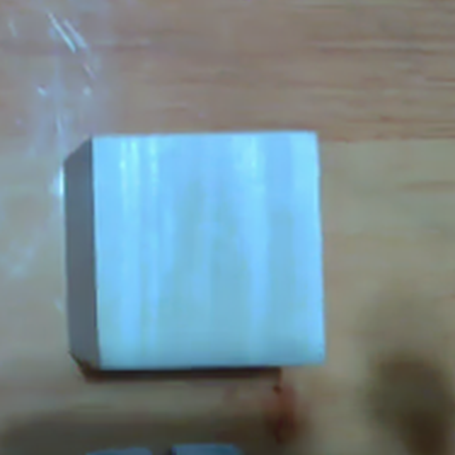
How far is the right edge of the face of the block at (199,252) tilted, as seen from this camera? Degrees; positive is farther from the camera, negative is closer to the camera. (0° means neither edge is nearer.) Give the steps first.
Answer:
Normal (right, down, forward): (0.25, -0.05, -0.97)
Result: 13
